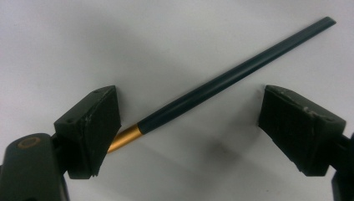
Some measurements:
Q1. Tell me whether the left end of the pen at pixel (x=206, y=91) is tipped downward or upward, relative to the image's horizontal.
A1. Down.

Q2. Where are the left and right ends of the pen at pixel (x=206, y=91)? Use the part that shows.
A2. (x=105, y=148) and (x=333, y=18)

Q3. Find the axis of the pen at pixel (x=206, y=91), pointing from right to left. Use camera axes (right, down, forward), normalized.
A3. [-0.87, 0.49, 0.08]

